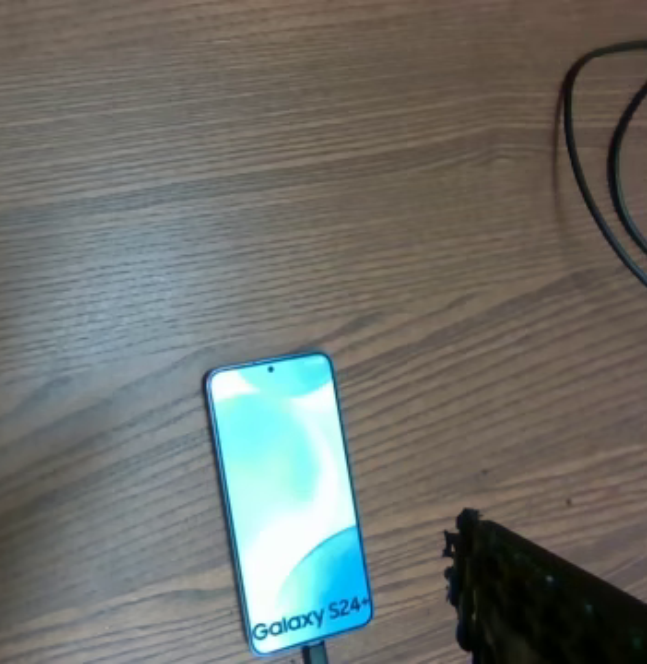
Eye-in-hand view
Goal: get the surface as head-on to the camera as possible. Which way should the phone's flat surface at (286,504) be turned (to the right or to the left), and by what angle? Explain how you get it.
Normal (right, down, forward): (0.44, -0.05, -0.90)
Result: turn it to the left by 23°
